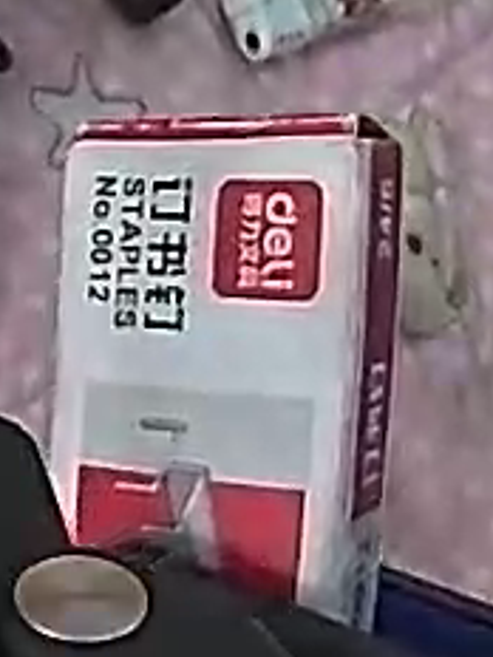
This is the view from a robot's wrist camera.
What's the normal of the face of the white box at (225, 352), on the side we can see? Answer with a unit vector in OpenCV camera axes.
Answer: (-0.42, 0.07, -0.91)
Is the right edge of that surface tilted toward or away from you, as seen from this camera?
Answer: toward
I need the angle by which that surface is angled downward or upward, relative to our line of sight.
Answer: down by 5 degrees
